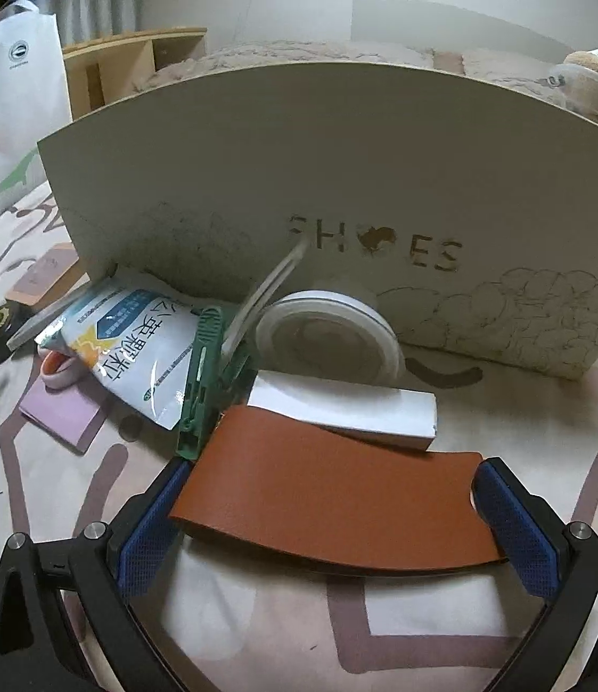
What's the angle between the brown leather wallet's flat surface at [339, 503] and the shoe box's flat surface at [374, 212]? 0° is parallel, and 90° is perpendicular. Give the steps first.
Normal (right, down, forward): (0.19, -0.70, -0.69)
Other normal: (-0.30, 0.72, -0.63)
Result: 83°.
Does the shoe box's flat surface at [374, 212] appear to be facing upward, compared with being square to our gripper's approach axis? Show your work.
Normal (right, down, forward): (-0.30, 0.72, -0.63)
Fingers: (0.11, -0.20, 0.97)
Result: No.
